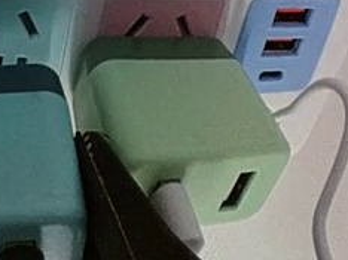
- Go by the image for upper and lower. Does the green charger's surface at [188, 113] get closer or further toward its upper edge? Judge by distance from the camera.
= further
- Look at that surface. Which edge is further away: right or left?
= right
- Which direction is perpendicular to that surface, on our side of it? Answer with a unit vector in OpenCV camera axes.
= (0.26, -0.71, -0.66)
